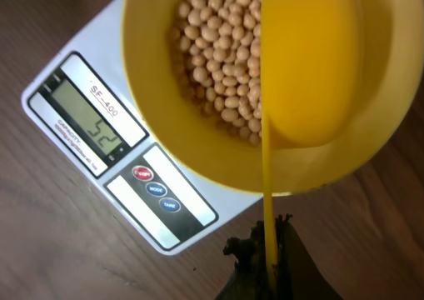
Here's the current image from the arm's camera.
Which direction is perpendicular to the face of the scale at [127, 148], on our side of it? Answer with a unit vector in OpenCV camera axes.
(-0.27, 0.29, -0.92)
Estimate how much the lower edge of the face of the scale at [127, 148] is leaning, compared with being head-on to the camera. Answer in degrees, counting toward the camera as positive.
-20
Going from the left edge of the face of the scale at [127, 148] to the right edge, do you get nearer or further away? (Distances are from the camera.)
Nearer.
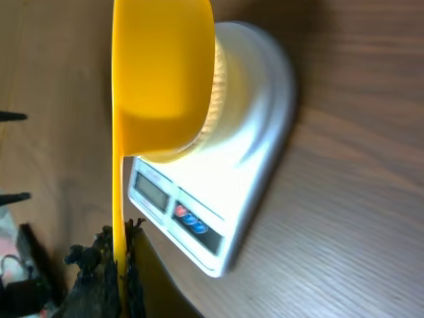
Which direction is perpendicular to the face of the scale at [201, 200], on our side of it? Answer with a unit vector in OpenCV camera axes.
(-0.65, 0.04, -0.76)
